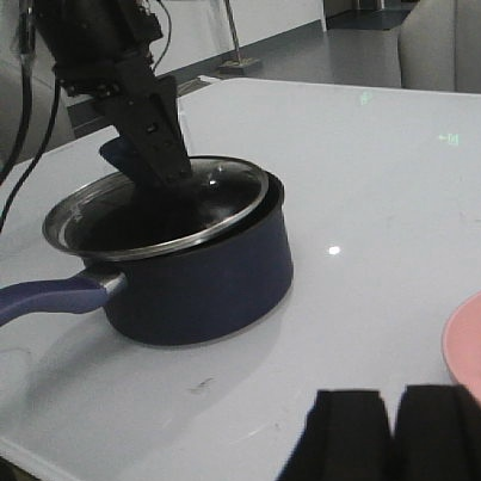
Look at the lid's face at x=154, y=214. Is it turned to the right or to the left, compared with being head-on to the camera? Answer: to the left
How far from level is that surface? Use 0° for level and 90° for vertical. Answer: 3 degrees
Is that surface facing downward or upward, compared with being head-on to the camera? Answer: upward
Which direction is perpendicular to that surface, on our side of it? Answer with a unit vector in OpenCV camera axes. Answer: (-0.18, -0.84, -0.50)
